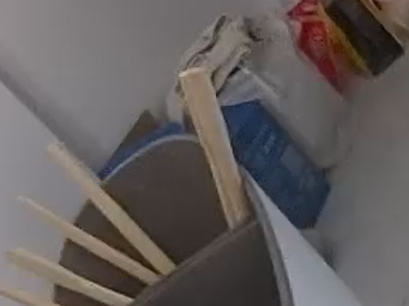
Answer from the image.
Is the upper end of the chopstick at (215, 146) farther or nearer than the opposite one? Nearer
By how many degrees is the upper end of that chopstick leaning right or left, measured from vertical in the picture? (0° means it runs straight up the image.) 18 degrees left
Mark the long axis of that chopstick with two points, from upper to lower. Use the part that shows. (190, 66) and (241, 225)
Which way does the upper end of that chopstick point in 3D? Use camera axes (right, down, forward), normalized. (-0.28, -0.83, -0.48)
